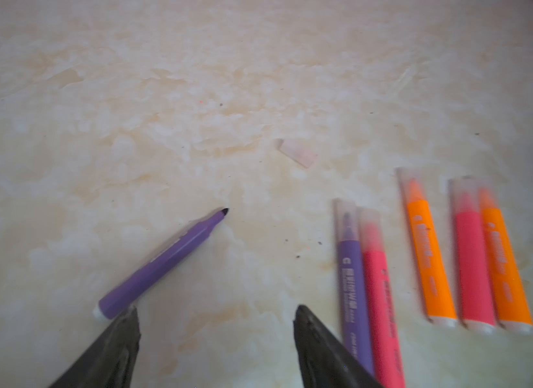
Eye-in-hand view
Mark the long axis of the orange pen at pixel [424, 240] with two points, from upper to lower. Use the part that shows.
[406, 166] and [447, 326]

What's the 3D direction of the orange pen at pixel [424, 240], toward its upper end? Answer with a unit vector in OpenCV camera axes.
(0.09, -0.85, 0.52)

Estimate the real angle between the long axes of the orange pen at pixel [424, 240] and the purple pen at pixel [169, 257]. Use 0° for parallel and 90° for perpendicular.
37°.

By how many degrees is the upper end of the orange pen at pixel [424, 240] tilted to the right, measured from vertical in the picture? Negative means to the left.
-14

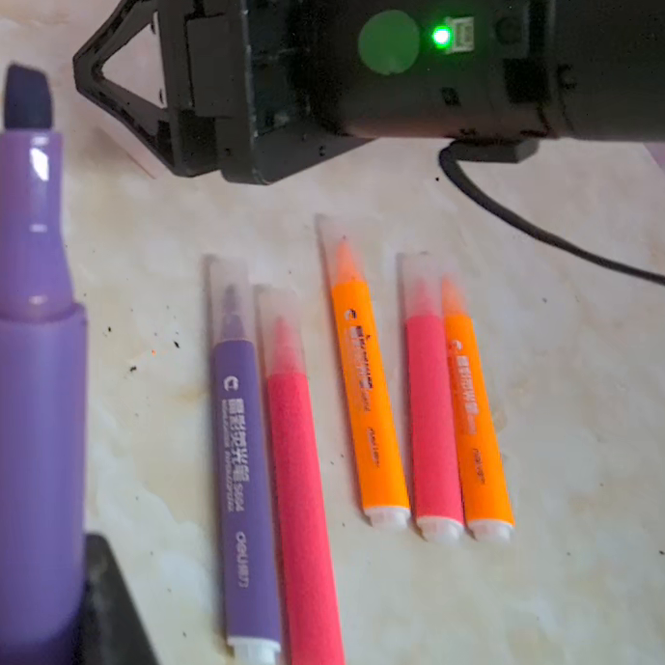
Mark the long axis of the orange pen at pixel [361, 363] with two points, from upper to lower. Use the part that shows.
[334, 215] and [390, 528]

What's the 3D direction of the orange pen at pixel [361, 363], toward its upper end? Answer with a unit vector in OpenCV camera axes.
(-0.10, -0.87, 0.49)

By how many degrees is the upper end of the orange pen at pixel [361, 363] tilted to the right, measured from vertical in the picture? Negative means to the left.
-10

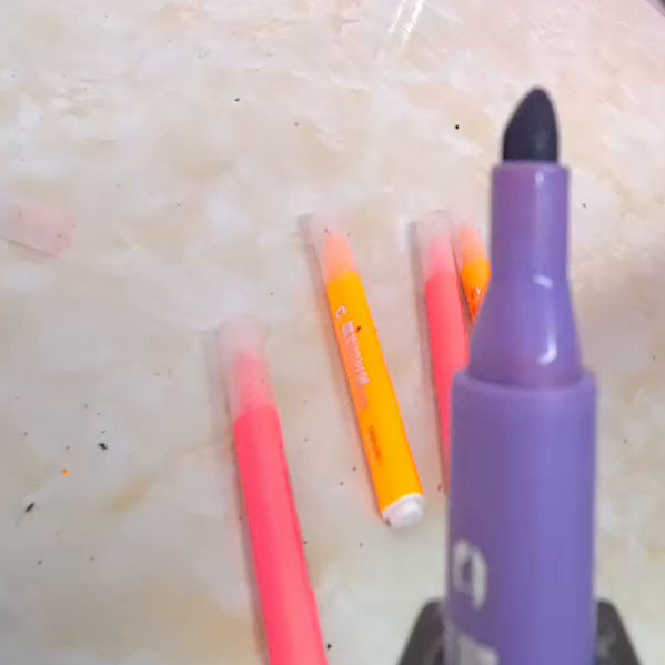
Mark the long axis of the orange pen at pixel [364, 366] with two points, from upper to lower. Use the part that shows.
[323, 213] and [407, 525]

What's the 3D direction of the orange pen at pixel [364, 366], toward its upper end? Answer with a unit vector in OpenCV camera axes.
(-0.22, -0.80, 0.55)

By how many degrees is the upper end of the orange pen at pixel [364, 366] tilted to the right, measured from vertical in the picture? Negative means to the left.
-15

